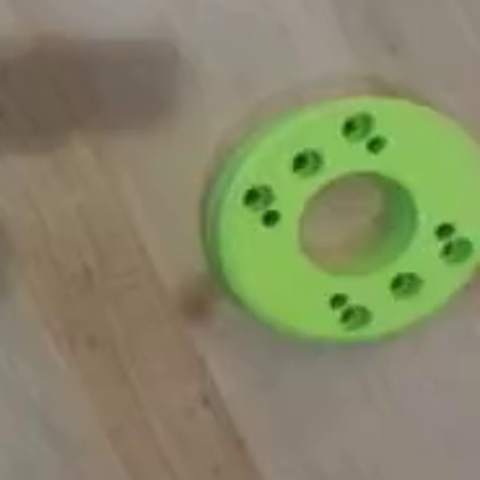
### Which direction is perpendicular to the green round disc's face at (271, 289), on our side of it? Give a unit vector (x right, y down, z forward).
(0.35, 0.16, -0.92)

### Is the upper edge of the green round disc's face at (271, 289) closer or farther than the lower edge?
Closer

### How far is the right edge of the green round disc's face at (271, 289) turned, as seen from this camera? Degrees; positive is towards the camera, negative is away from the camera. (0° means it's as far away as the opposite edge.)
-22

